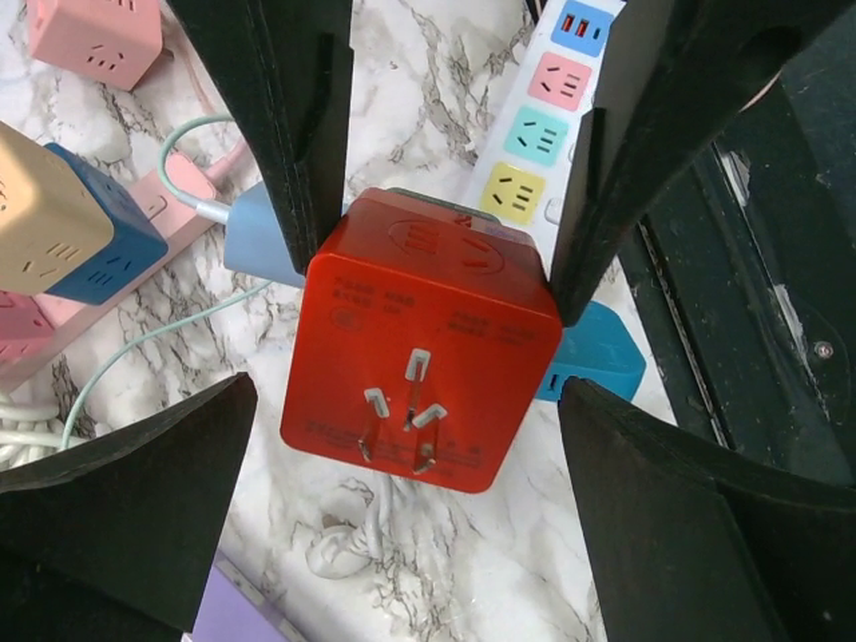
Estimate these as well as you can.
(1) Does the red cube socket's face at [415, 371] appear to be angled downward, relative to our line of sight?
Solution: Yes
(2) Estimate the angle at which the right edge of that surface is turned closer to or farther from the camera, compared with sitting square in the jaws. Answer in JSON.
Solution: {"direction": "closer", "degrees": 3}
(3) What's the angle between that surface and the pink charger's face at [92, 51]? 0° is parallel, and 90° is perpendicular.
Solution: 53 deg
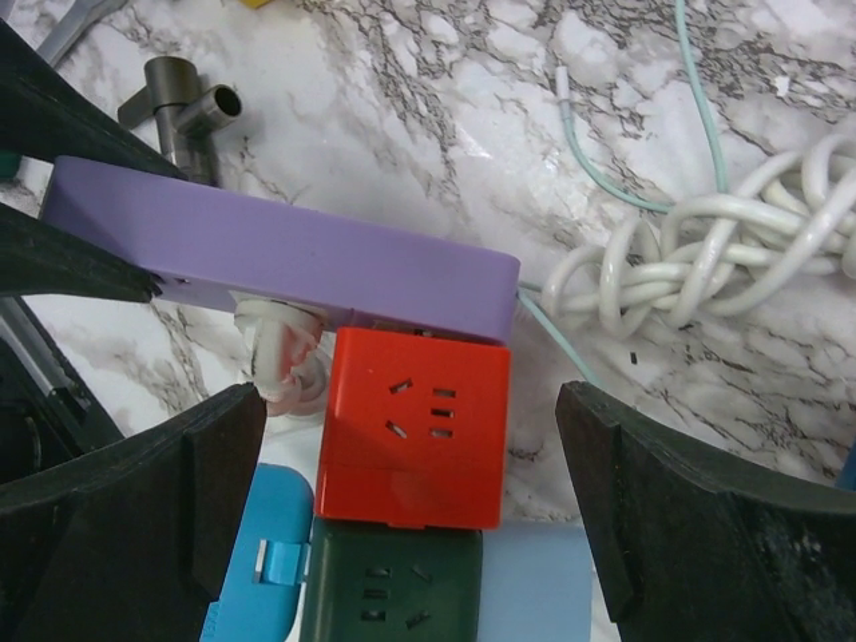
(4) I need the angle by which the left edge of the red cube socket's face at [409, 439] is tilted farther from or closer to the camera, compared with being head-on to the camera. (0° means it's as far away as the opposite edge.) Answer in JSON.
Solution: {"direction": "closer", "degrees": 7}
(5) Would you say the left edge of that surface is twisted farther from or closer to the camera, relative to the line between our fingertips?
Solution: Closer
